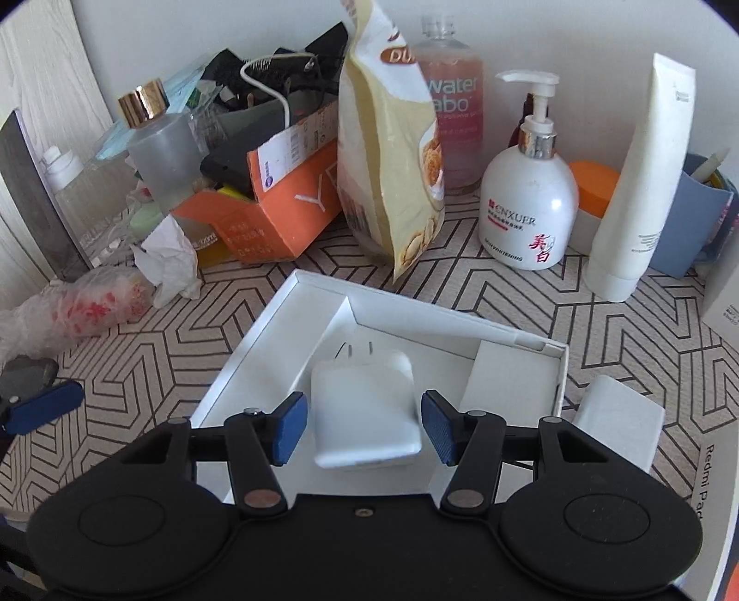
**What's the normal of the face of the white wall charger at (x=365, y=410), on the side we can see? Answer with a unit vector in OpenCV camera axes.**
x=-0.13, y=-0.61, z=-0.78

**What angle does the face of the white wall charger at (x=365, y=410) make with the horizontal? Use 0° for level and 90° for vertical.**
3°

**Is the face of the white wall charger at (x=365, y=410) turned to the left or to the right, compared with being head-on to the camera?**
Left

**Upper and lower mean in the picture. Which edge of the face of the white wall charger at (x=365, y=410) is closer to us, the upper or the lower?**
Lower

